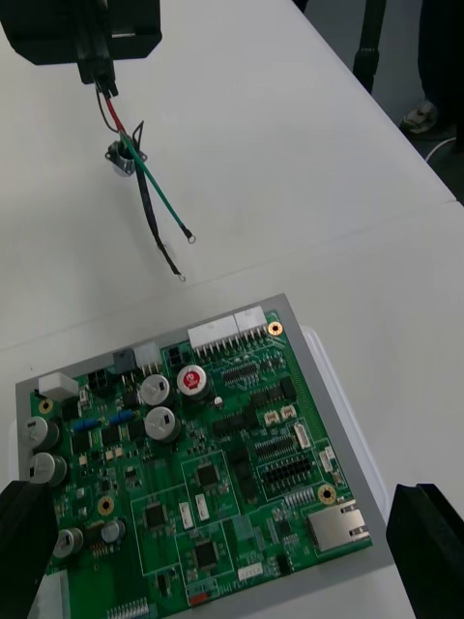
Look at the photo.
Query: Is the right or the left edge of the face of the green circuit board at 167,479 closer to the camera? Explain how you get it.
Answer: Normal (right, down, forward): (-0.13, -0.43, -0.89)
Result: Right
